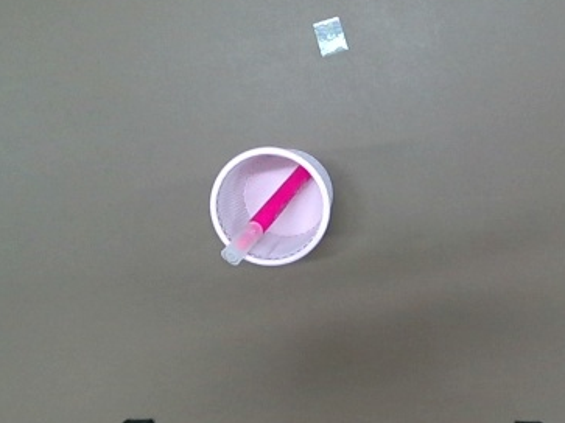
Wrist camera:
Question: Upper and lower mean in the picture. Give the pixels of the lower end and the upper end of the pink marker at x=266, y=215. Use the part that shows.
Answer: x=227, y=261 and x=305, y=170

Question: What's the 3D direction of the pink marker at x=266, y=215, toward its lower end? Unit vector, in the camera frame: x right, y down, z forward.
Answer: (-0.49, 0.60, -0.63)

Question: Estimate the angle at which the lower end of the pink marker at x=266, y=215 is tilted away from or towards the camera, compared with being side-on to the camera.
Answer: 39 degrees towards

